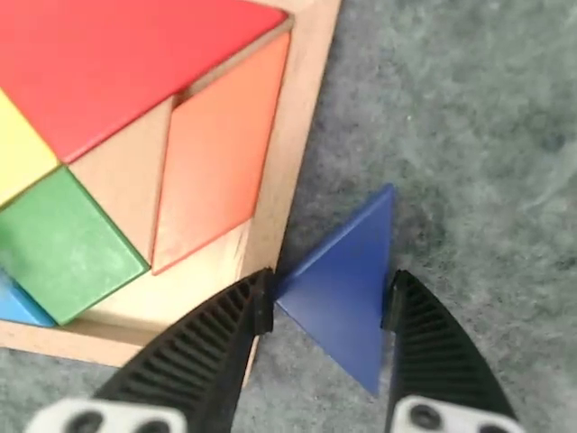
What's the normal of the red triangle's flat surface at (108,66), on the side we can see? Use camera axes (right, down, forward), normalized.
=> (-0.07, 0.30, -0.95)
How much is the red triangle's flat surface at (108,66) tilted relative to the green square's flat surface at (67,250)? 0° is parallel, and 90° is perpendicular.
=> 1°
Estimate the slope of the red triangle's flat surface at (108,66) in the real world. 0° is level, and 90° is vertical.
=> 2°
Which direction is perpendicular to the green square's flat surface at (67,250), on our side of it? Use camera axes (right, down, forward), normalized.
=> (-0.06, 0.31, -0.95)
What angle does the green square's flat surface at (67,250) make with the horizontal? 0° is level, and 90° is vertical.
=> 2°
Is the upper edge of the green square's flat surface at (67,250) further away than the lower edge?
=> No
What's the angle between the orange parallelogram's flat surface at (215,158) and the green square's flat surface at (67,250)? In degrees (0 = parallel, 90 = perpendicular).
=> 1°
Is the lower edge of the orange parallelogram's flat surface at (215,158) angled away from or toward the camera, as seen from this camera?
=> Away
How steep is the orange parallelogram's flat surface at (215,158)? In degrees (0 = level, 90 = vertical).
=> 2°
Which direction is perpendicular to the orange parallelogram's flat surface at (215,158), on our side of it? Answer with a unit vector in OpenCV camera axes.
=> (-0.07, 0.32, -0.95)
